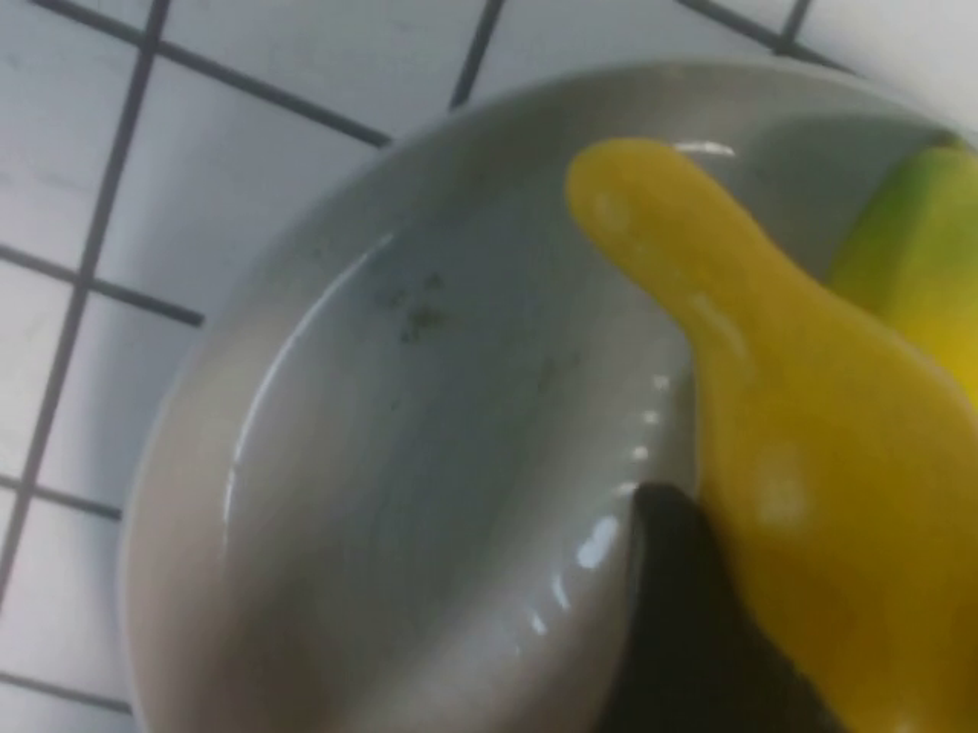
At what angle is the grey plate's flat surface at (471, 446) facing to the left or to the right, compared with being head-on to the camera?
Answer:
right by 8 deg
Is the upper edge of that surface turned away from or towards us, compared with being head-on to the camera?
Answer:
towards
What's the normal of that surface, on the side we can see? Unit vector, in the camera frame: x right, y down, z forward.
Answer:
(0.14, 0.28, -0.95)
